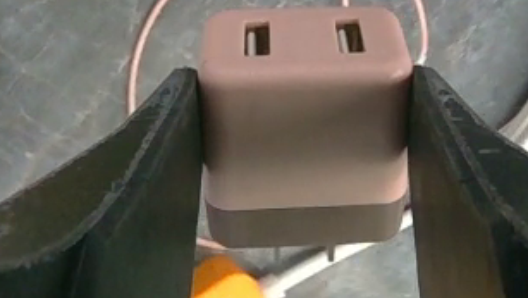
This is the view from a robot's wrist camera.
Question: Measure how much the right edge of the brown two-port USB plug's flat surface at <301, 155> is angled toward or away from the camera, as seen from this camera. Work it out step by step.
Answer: Normal (right, down, forward): x=0.00, y=0.57, z=-0.82
Result: 3 degrees away

